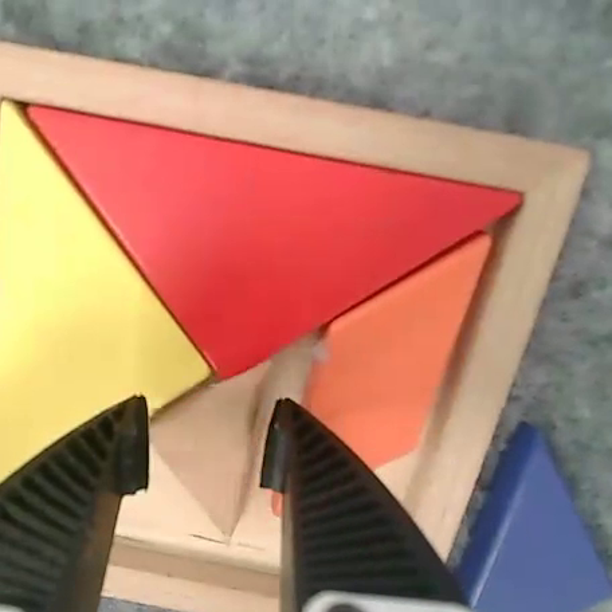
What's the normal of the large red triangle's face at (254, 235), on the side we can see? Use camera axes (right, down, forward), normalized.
x=0.05, y=0.26, z=-0.96
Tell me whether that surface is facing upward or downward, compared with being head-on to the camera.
Downward
